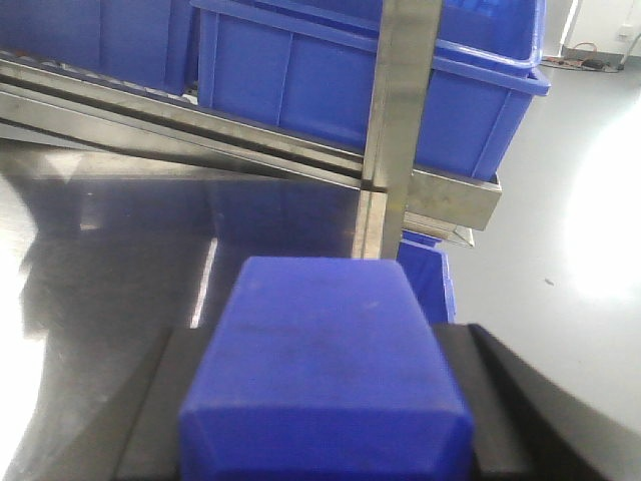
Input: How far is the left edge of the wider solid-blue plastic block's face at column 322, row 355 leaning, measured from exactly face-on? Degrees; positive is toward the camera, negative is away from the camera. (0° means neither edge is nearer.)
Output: -1
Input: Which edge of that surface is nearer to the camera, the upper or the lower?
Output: lower
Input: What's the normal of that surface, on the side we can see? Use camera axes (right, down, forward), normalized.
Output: [-0.01, -0.92, -0.39]
